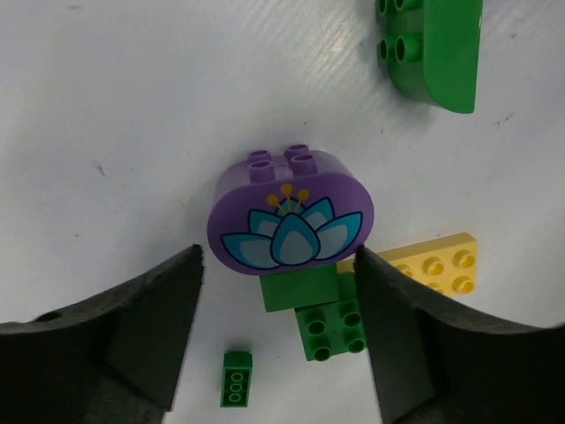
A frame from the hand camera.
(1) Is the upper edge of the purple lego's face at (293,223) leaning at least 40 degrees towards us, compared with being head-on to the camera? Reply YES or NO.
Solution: NO
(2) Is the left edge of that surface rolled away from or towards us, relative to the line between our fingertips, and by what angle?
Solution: 7 degrees towards.
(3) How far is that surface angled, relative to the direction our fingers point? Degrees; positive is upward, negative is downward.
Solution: 27
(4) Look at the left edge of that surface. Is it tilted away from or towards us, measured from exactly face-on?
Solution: Towards.
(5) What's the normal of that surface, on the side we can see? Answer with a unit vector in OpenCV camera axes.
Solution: [0.10, 0.40, -0.91]
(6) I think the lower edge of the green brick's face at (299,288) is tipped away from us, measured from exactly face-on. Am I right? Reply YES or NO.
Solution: YES
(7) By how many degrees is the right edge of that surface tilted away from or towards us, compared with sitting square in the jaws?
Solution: 7 degrees away.
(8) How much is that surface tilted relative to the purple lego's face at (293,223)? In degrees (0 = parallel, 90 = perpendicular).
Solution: 2 degrees.
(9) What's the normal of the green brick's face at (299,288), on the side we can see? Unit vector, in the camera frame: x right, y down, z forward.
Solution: [0.09, 0.37, -0.93]
